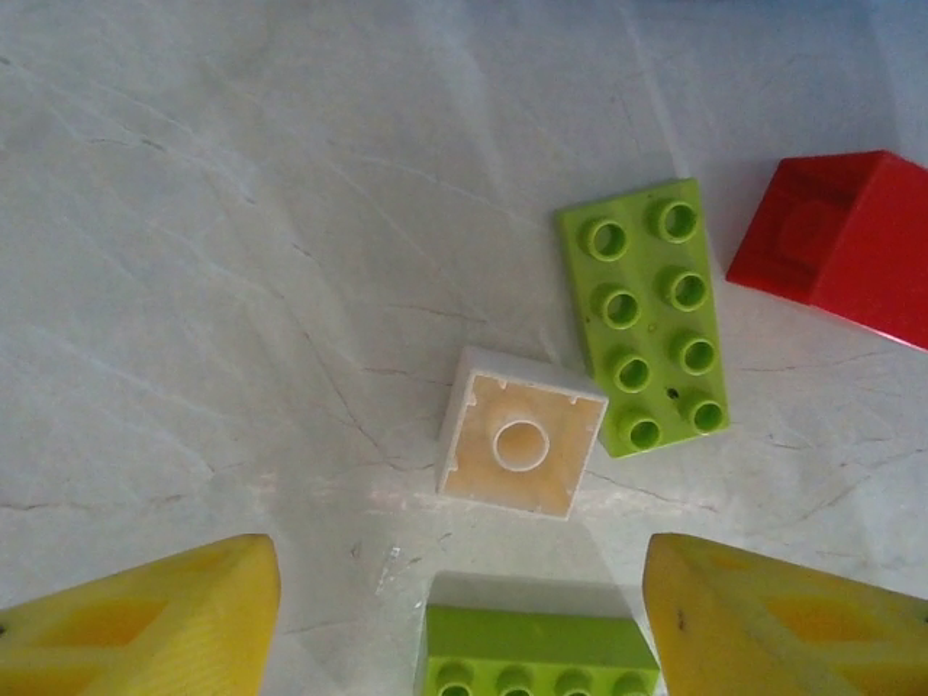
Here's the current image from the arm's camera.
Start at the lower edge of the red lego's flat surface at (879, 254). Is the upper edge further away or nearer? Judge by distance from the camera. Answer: Nearer.
